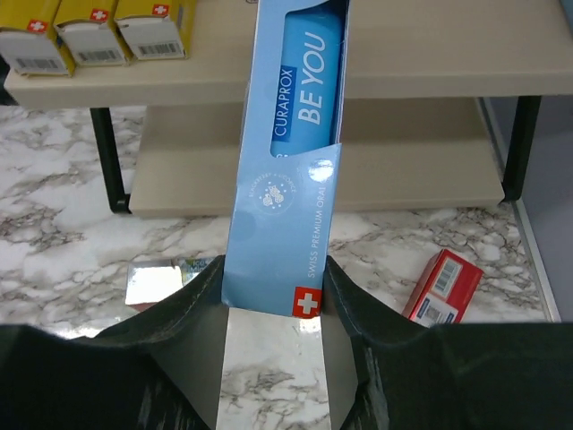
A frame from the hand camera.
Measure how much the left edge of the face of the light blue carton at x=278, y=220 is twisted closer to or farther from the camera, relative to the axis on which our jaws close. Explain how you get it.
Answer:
Normal (right, down, forward): x=0.00, y=-0.05, z=-1.00
Line between the fingertips: x=1.00, y=-0.01, z=-0.01
Result: 0 degrees
